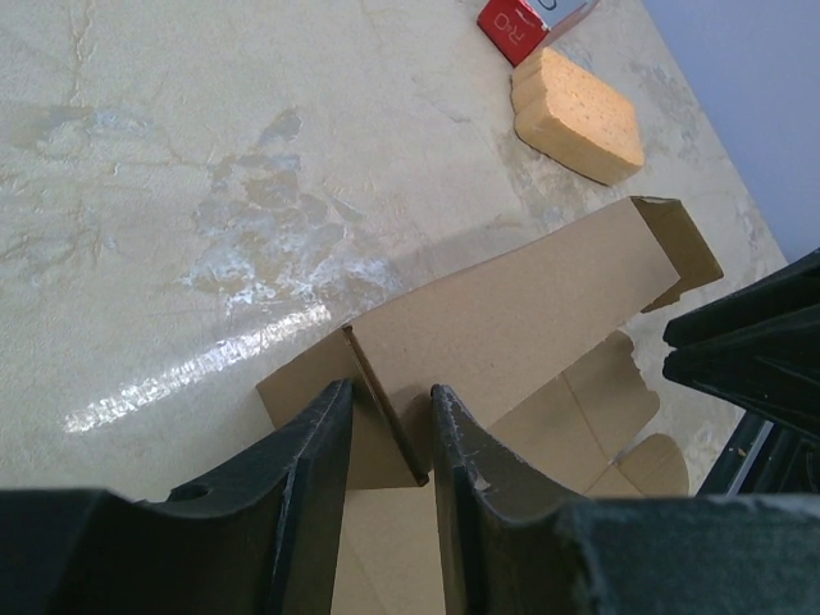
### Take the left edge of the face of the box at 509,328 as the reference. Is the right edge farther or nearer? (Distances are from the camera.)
farther

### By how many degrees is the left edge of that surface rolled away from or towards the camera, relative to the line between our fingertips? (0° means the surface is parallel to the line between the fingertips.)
towards by 28°

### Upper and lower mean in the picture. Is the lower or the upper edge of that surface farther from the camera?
upper

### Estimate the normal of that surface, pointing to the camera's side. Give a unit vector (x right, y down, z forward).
(0.47, -0.35, -0.81)

